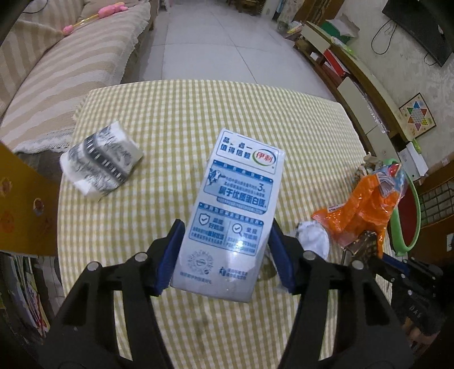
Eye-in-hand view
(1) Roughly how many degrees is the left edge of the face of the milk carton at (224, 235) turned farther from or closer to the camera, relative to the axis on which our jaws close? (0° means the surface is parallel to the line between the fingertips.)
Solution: closer by 7°
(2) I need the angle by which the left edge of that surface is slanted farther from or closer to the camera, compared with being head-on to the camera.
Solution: closer by 7°
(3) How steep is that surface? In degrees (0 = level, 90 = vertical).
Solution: 5°
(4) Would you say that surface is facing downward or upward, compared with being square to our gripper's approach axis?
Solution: up
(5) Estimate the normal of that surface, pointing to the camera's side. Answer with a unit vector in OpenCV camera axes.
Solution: (0.14, -0.32, -0.94)
